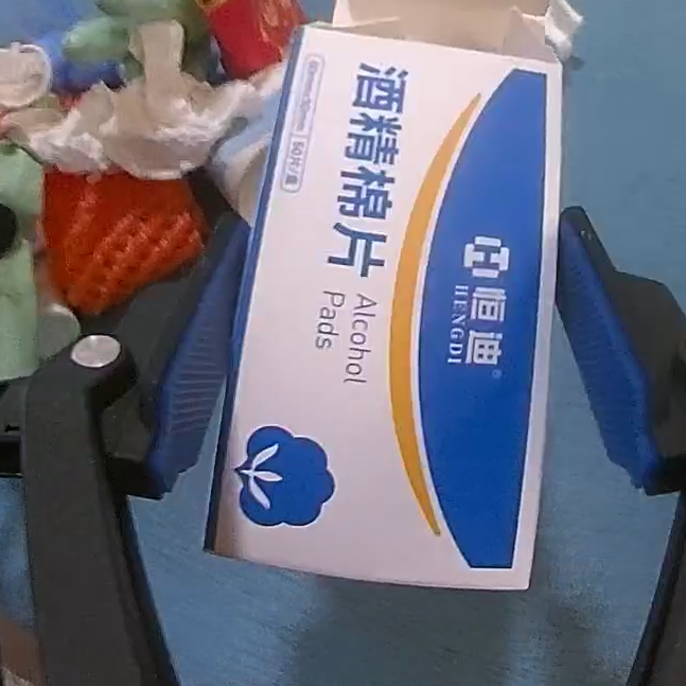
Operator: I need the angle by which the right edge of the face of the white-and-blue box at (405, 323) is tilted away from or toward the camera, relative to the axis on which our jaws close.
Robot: away by 5°
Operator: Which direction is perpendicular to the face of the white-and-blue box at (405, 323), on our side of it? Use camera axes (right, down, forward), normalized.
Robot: x=0.00, y=-0.08, z=-1.00
